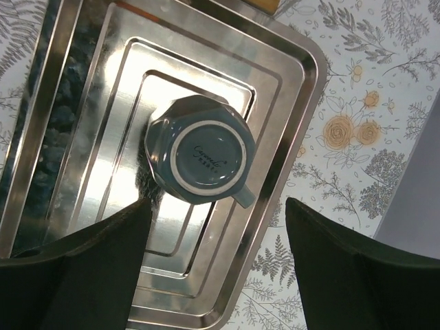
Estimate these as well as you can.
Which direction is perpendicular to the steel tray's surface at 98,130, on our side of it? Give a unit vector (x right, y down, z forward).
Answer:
(0.22, 0.20, -0.95)
